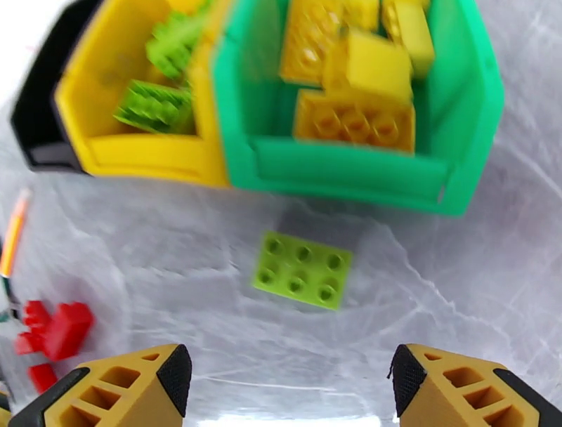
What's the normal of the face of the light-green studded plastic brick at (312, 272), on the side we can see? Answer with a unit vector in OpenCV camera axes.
x=-0.19, y=-0.09, z=-0.98

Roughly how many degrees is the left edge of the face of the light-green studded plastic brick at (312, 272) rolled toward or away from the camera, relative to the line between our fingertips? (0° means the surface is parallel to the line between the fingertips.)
9° away from the camera

